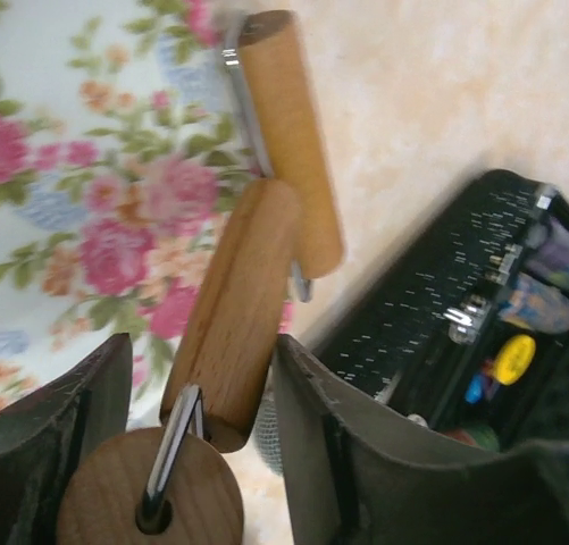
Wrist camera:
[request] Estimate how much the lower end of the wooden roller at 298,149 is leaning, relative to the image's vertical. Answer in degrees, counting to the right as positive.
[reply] 16
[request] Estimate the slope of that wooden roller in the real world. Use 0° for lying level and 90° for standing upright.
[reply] 5°
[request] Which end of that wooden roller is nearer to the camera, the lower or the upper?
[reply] upper
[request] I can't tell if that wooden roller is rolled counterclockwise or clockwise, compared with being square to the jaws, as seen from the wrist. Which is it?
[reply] CCW
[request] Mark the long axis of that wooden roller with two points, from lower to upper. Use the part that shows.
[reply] 333,274 and 259,13
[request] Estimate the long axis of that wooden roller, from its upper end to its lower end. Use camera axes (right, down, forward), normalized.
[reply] [0.27, 0.75, 0.60]
